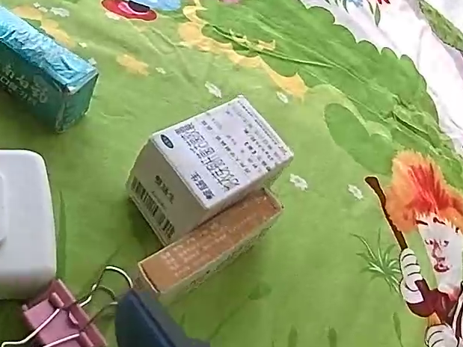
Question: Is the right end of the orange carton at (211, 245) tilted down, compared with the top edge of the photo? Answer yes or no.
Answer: no

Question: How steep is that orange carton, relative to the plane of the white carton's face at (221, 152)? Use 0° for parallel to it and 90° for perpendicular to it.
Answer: 1°

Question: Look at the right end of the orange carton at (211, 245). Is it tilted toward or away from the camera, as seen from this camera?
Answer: away from the camera

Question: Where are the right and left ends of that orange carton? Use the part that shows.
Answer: (276, 196) and (142, 290)

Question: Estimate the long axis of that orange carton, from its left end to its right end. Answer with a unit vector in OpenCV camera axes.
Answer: (0.62, -0.36, 0.70)

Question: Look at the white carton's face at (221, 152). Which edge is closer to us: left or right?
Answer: the left edge

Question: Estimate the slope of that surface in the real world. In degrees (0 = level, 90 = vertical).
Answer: 2°

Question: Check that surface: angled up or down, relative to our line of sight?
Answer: up

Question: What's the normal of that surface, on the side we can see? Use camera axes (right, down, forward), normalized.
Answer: (0.44, -0.58, -0.68)

